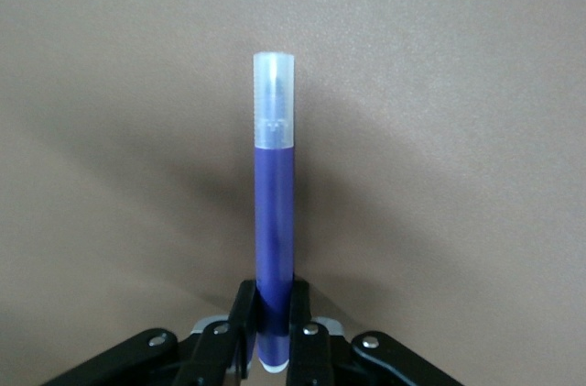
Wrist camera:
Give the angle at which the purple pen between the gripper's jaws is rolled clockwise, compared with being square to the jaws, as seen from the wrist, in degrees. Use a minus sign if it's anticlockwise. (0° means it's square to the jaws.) 2
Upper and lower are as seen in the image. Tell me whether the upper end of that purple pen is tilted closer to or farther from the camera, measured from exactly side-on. closer
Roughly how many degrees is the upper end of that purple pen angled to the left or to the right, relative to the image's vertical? 0 deg
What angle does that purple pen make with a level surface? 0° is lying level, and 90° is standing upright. 1 deg
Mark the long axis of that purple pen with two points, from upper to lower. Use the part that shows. (273, 52) and (274, 371)
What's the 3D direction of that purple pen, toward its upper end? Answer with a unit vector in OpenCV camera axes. x=0.01, y=-0.96, z=-0.27
